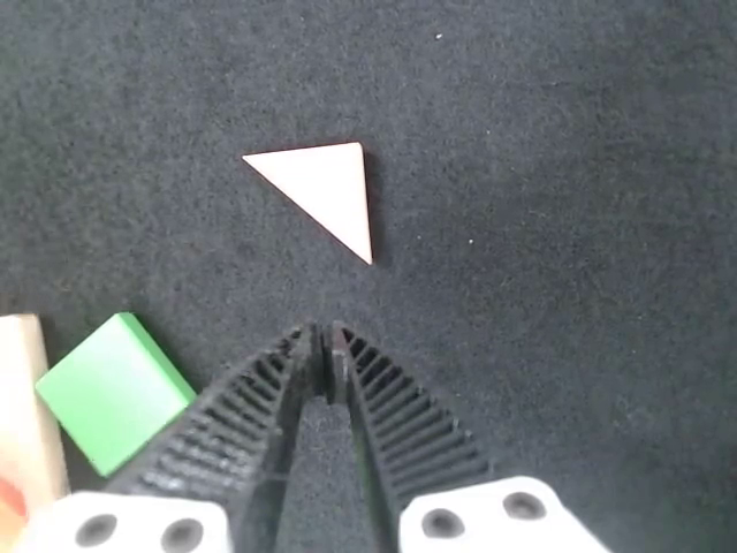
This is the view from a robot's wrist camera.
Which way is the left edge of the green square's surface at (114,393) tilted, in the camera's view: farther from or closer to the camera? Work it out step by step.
Normal (right, down, forward): (-0.08, -0.02, -1.00)
Result: Farther
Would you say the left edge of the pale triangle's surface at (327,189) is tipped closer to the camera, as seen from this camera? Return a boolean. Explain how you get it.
Normal (right, down, forward): (-0.07, 0.02, -1.00)
Result: False
